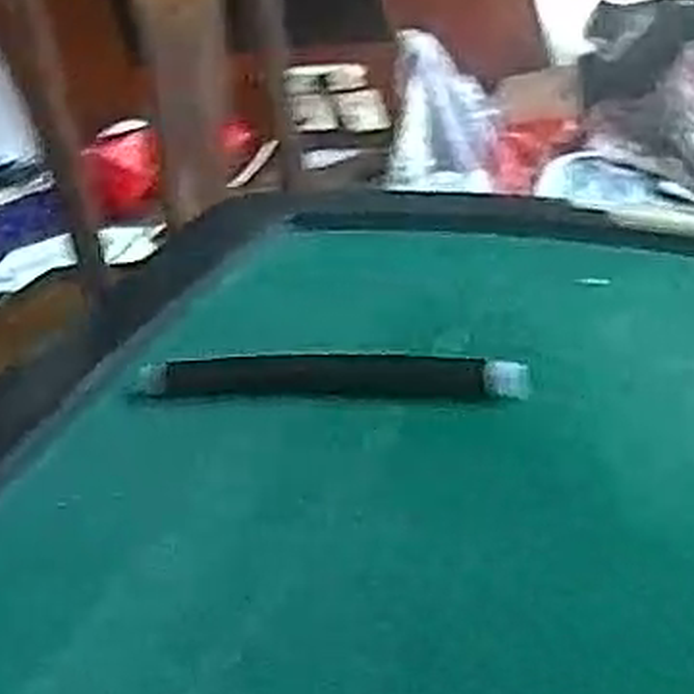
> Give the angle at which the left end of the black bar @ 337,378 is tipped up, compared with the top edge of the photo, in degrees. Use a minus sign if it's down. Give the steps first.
Ends: left 142,383; right 531,387
Result: 1
